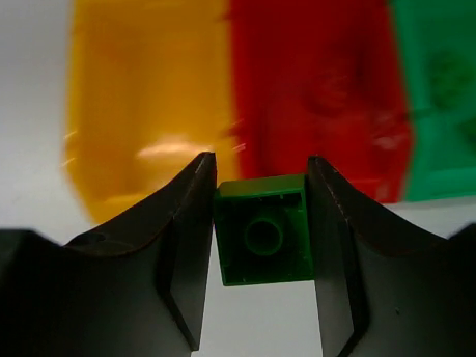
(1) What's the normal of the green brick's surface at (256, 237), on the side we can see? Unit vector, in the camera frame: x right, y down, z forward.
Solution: (-0.08, 0.25, -0.97)
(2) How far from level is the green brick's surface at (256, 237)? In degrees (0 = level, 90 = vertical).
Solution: 22 deg.
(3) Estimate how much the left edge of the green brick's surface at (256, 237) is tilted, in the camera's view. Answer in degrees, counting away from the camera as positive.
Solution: 2
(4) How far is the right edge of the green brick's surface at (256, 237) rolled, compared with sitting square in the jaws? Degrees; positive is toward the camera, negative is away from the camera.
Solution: 1
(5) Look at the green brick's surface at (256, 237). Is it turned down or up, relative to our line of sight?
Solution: Down.
